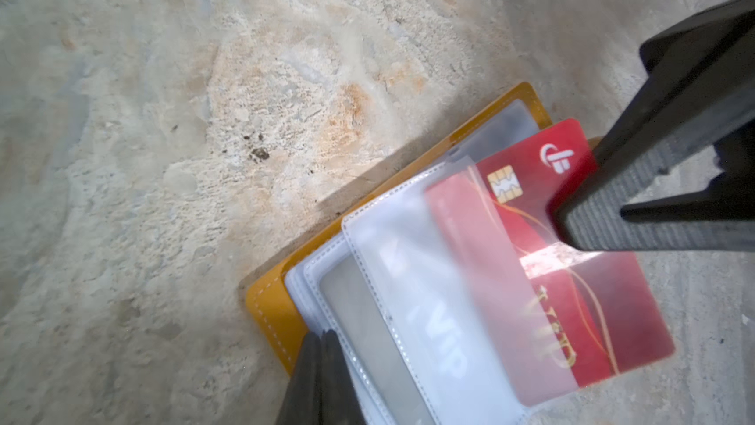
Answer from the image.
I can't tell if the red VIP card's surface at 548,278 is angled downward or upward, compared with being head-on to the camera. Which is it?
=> down
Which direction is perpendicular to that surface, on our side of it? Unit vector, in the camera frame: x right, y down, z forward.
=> (-0.03, 0.08, -1.00)
